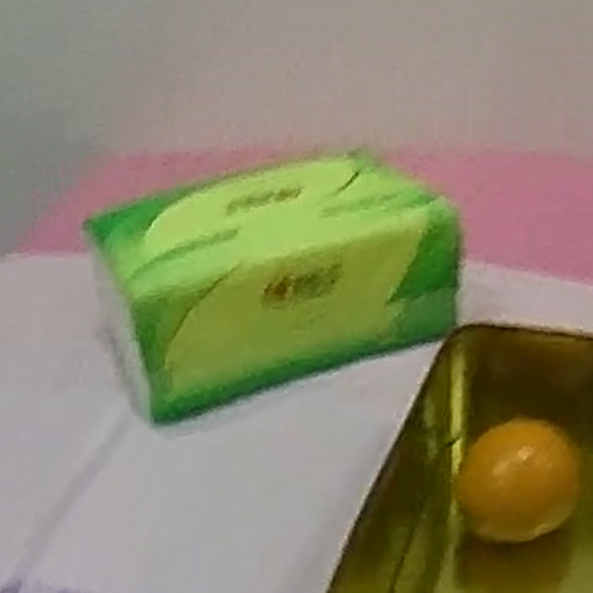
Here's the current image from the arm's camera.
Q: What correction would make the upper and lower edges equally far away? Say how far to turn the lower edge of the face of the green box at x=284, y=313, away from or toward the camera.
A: turn it toward the camera by 22 degrees
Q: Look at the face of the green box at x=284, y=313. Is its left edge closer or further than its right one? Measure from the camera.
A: closer
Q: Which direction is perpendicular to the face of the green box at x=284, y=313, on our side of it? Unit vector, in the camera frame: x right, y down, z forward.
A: (0.34, 0.34, -0.88)
